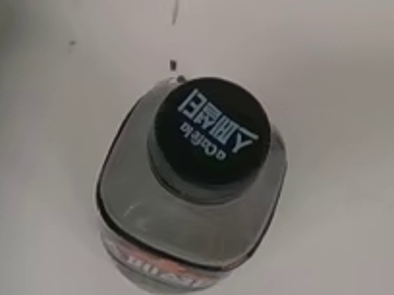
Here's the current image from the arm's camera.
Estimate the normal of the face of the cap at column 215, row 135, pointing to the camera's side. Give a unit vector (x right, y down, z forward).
x=0.13, y=-0.31, z=-0.94

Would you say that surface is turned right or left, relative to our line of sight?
right

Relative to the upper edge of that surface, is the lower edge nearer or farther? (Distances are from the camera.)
nearer

